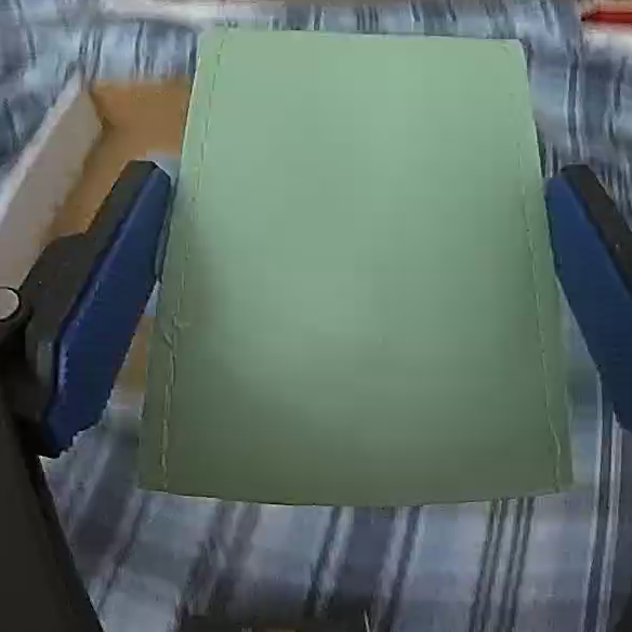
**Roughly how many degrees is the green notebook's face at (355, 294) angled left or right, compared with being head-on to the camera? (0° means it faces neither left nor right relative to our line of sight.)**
Right by 3°

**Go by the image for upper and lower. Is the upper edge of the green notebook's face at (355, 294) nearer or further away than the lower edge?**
Further away

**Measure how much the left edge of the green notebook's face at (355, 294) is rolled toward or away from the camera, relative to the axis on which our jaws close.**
Toward by 3°

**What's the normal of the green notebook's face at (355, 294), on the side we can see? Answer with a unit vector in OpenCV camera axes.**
[0.00, -0.25, -0.97]

